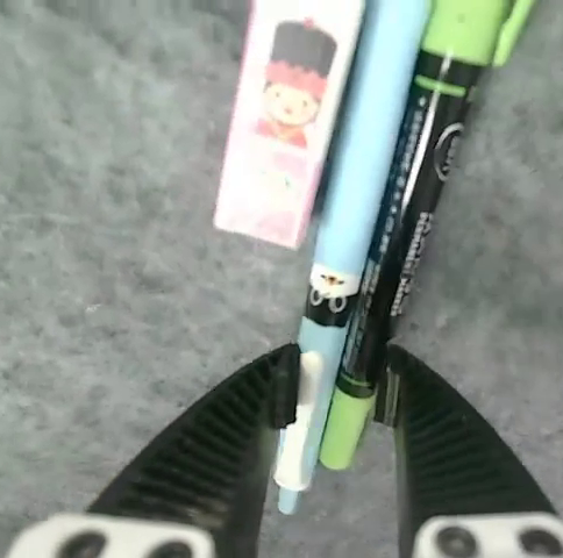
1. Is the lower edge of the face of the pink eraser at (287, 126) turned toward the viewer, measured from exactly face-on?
no
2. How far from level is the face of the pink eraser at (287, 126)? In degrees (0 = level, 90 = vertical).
1°
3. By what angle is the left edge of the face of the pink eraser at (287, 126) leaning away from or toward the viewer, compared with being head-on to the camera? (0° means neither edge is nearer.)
7° away
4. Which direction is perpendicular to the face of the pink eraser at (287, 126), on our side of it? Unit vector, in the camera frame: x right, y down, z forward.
(-0.12, 0.47, -0.87)
